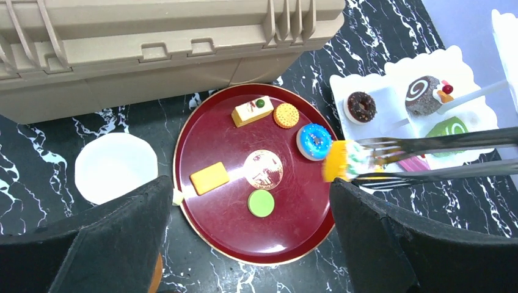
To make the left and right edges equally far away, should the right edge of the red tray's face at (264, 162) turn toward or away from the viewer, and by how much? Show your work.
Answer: Normal (right, down, forward): [0.33, -0.25, -0.91]
Result: Turn it 21° toward the viewer.
